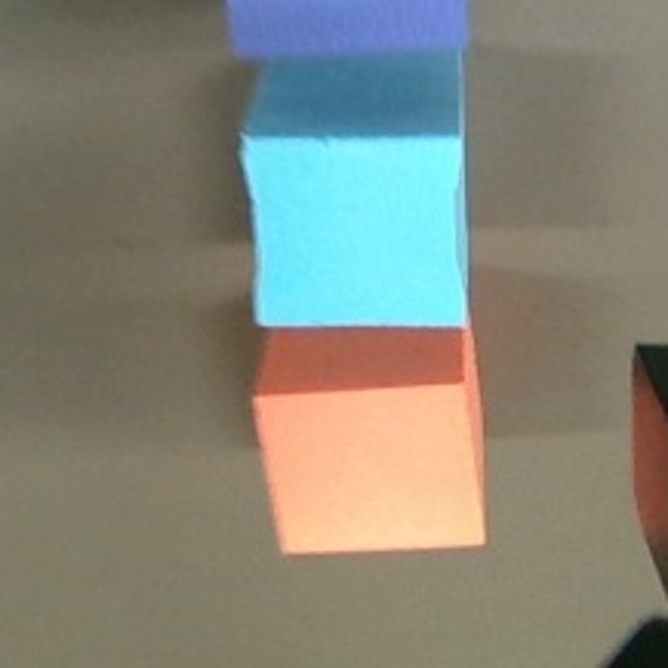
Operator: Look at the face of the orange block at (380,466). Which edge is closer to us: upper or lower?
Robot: Upper.
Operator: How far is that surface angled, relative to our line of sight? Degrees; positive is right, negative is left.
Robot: -5
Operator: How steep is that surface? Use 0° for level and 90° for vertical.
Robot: 3°.
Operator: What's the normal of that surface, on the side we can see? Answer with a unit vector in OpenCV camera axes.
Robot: (-0.09, 0.59, -0.81)
